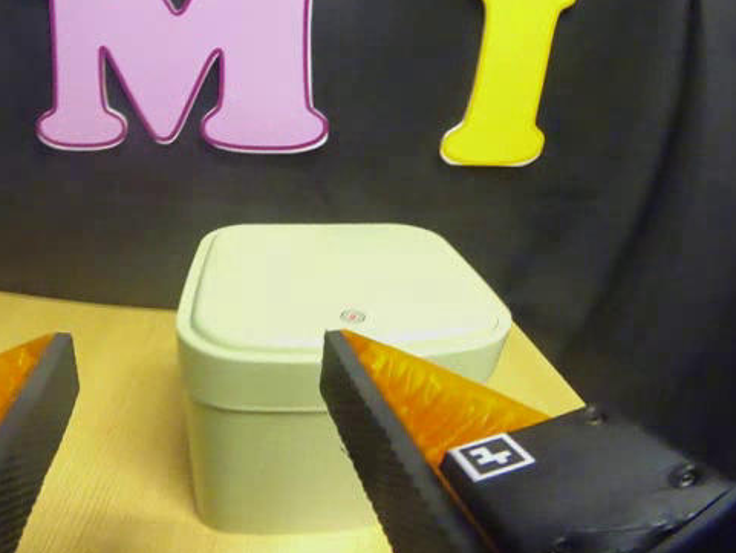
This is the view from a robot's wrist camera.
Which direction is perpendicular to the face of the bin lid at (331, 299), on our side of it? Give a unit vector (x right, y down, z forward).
x=0.10, y=-0.87, z=-0.49
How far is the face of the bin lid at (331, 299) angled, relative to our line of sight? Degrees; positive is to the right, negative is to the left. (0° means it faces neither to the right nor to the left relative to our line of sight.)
8
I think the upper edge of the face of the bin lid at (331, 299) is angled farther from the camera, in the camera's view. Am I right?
yep
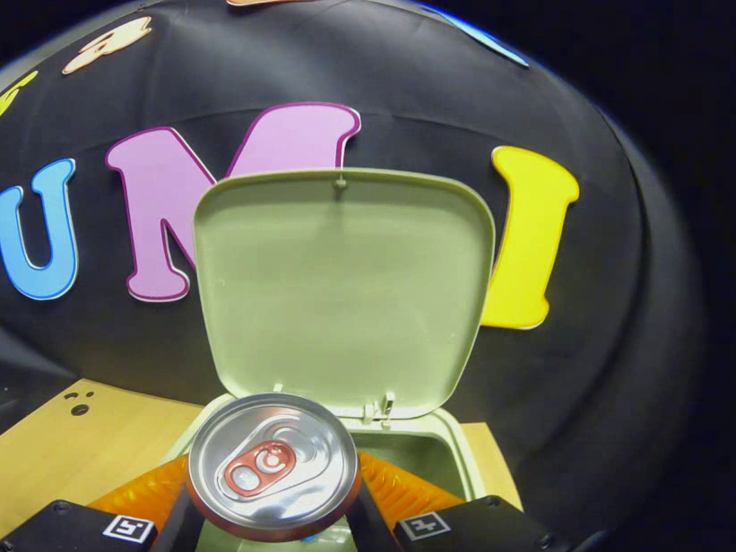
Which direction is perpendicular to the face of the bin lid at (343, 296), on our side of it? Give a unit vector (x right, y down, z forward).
x=0.06, y=0.25, z=-0.97
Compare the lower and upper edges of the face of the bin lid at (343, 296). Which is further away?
lower
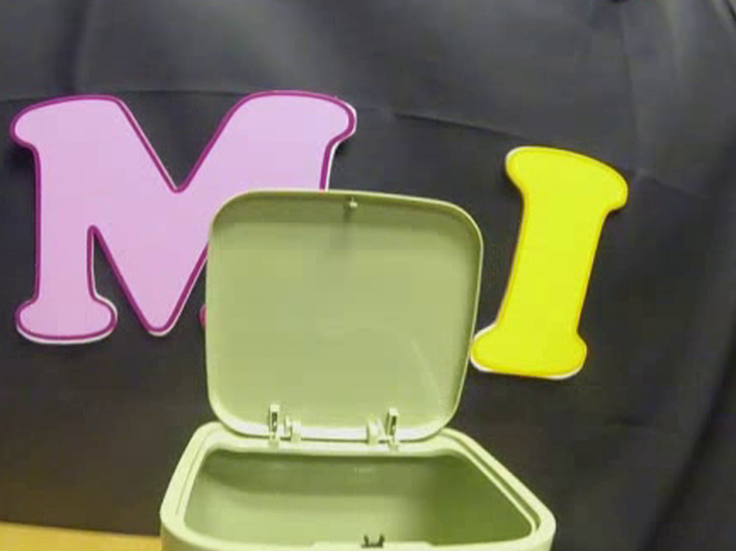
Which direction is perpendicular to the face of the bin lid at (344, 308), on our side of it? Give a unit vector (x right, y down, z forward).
x=0.17, y=0.08, z=-0.98
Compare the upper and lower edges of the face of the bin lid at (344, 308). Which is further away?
lower
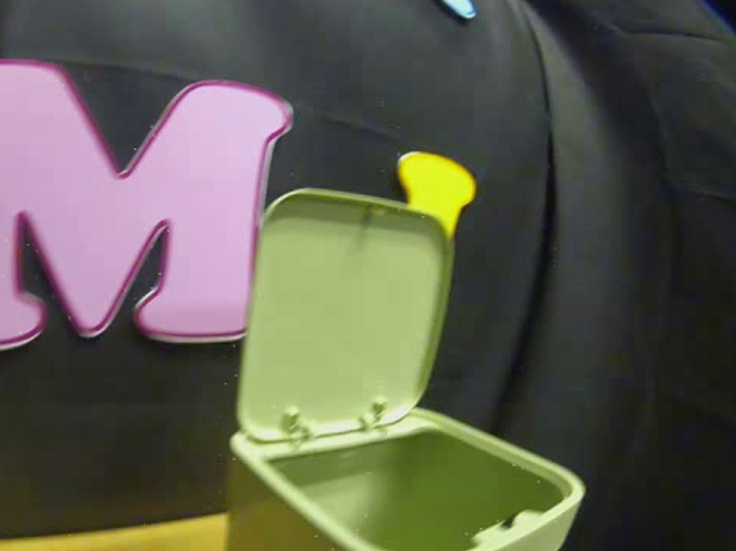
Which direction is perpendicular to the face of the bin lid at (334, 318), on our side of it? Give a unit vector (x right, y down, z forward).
x=0.64, y=0.15, z=-0.76
